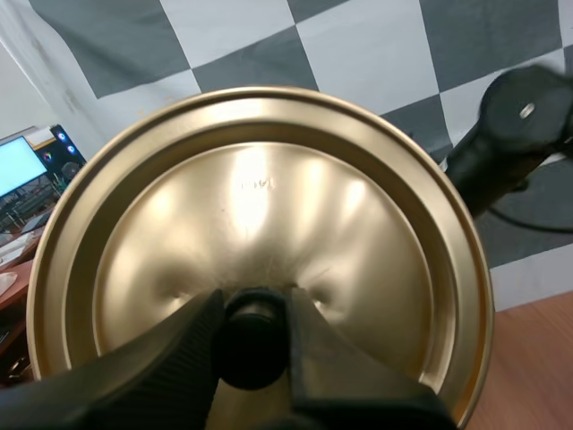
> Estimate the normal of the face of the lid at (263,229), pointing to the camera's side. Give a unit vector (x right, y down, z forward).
(-0.01, -0.02, -1.00)
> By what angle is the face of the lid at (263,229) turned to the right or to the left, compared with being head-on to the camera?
4 deg left
